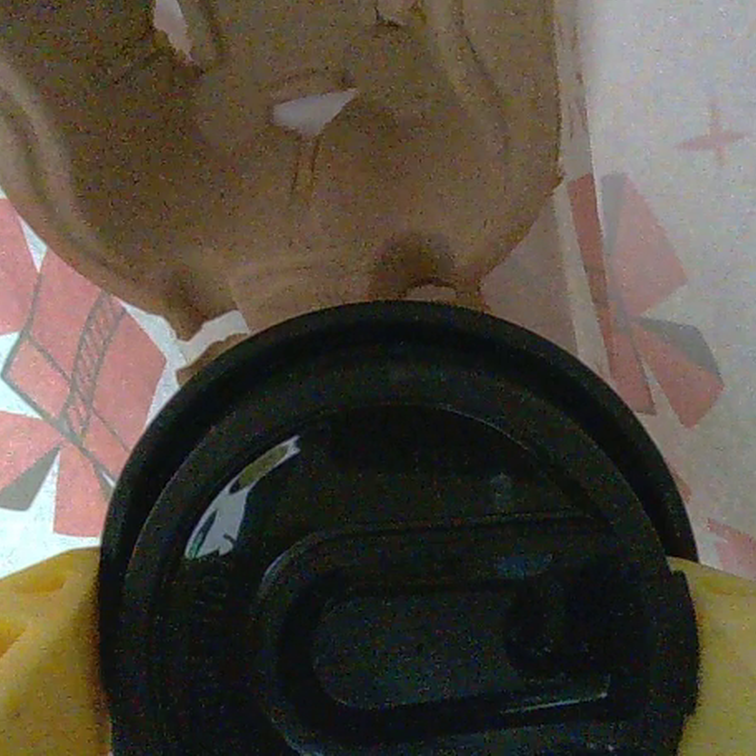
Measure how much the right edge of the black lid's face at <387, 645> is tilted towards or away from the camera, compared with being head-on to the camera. 2 deg towards the camera
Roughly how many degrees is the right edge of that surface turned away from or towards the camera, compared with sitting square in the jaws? 2 deg towards the camera
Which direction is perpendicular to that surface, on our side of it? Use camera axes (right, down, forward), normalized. (-0.04, -0.06, -1.00)
